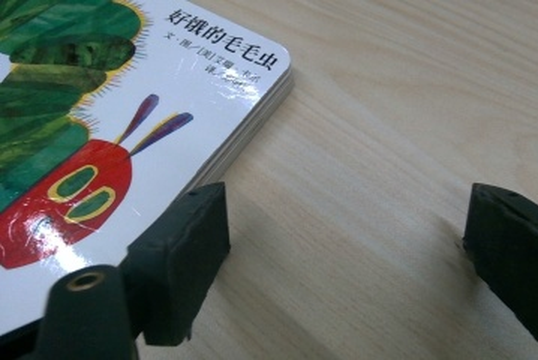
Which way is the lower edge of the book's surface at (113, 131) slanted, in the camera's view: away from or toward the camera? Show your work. Normal (right, down, forward): x=-0.10, y=-0.42, z=-0.90
Result: toward
